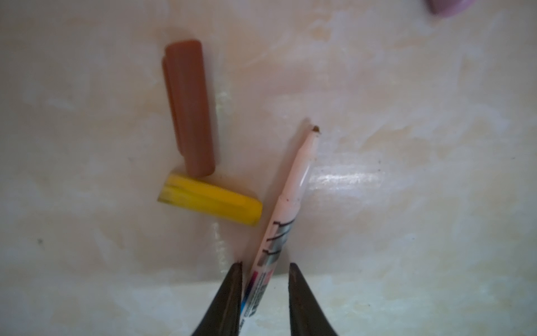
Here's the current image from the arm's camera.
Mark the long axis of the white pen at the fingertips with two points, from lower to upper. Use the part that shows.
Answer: <238, 331> and <317, 126>
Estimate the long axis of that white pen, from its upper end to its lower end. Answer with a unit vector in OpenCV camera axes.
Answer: x=-0.35, y=0.92, z=0.16
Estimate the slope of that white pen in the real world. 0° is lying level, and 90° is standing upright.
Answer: 9°
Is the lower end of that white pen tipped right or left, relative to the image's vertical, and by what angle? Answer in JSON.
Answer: {"direction": "left", "degrees": 21}
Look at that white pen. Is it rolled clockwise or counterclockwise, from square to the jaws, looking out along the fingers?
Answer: clockwise
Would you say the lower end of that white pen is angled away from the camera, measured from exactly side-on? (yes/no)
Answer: yes
